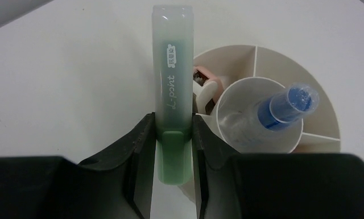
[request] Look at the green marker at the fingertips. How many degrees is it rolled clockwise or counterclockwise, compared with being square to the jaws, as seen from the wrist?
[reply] 2° clockwise
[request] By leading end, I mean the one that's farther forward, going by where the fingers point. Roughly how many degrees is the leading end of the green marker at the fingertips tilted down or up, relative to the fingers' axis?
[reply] 57° up
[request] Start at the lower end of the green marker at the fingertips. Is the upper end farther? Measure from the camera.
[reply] no
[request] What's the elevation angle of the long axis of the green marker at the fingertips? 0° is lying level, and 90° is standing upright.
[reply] 37°
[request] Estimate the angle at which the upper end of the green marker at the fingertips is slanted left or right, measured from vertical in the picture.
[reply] 1° right
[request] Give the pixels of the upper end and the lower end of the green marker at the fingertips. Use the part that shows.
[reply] (174, 5) and (172, 185)
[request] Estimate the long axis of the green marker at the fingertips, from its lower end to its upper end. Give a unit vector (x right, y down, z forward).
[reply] [0.02, -0.94, -0.35]
